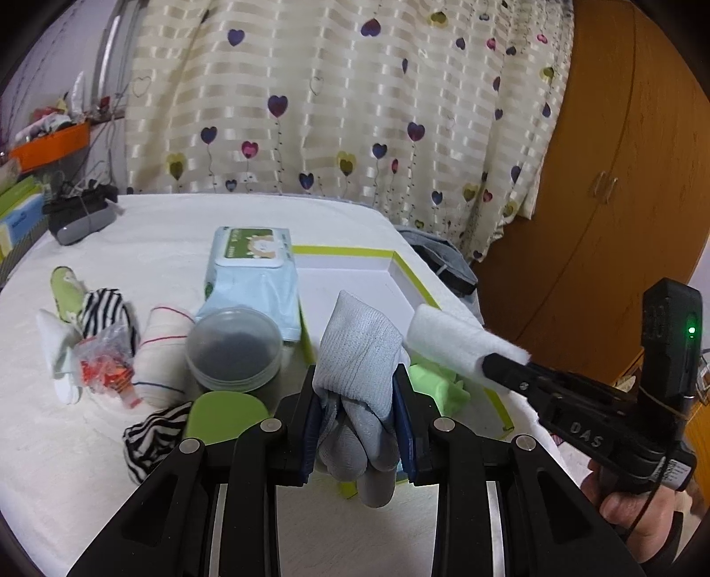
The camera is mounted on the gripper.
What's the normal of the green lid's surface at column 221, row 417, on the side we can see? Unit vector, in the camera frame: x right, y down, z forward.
x=0.23, y=-0.77, z=-0.60
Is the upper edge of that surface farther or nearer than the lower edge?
Farther
